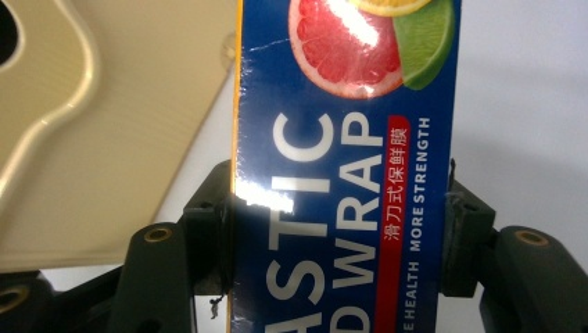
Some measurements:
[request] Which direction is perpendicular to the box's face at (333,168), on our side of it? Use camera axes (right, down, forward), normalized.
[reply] (-0.09, 0.05, -0.99)
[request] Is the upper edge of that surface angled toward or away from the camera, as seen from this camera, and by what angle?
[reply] toward the camera by 3 degrees
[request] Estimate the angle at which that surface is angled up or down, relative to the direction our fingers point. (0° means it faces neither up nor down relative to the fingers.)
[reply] up by 15 degrees
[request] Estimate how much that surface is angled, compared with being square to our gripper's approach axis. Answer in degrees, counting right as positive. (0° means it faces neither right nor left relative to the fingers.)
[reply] -6
